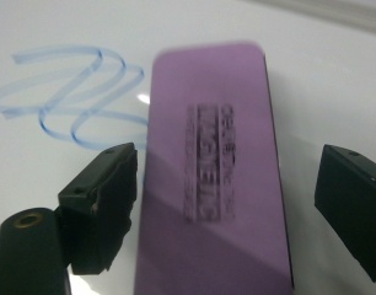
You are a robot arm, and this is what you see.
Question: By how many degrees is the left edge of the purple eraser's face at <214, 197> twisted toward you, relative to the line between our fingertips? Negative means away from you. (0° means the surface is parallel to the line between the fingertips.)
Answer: -8

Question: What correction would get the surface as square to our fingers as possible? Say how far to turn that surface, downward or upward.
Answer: turn it 41 degrees down

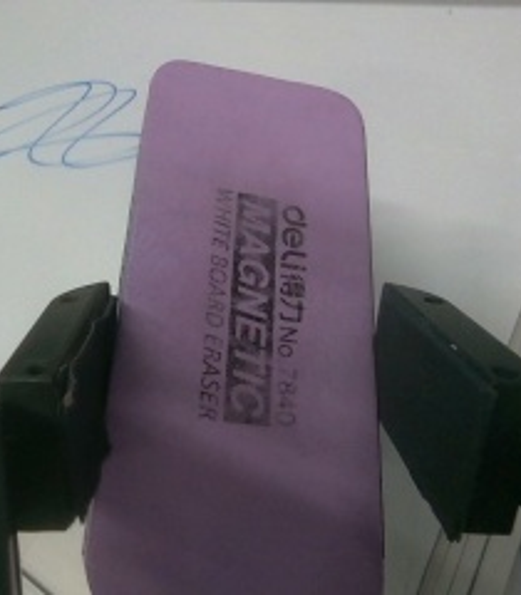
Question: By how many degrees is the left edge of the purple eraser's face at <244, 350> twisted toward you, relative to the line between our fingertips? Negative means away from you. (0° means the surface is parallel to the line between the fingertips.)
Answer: 4

